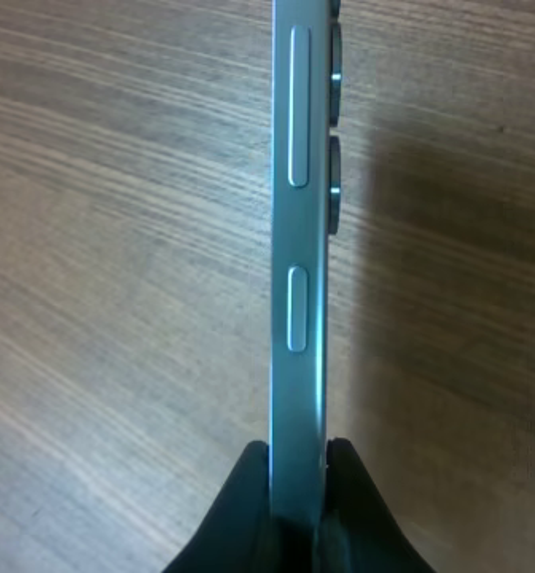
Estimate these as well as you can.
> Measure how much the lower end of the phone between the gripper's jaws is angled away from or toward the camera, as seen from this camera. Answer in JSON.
{"direction": "toward", "degrees": 2}
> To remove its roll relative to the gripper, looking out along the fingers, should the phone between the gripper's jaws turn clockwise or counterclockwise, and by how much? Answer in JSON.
{"turn": "none", "degrees": 0}
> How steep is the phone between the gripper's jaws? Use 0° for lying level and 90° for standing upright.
4 degrees
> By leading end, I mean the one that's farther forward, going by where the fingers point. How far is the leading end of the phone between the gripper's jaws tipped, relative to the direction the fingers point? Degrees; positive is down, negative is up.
-64
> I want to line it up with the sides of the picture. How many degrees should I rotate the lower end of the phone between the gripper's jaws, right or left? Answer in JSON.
{"turn": "right", "degrees": 1}
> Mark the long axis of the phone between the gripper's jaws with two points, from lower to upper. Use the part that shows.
(297, 530) and (304, 0)
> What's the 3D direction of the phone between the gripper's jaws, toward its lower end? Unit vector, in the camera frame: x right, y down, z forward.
x=-0.01, y=1.00, z=0.01
